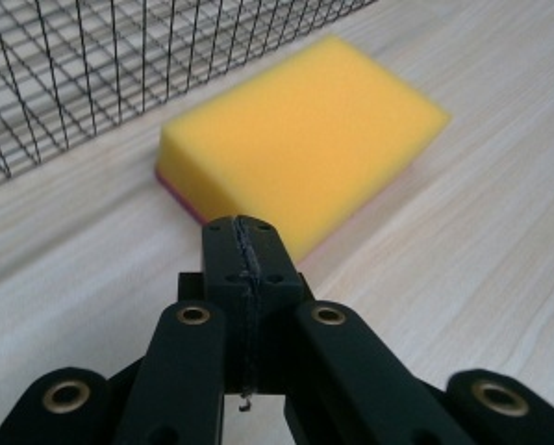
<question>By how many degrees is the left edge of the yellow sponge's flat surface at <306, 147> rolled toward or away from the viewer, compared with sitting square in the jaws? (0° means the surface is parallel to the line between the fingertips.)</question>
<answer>7 degrees toward the viewer.</answer>
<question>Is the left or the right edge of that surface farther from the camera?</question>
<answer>The right edge.</answer>
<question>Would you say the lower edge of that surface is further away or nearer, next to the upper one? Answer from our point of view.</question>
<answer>Nearer.</answer>
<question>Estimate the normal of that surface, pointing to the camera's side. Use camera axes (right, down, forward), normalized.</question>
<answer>x=0.28, y=-0.48, z=-0.83</answer>
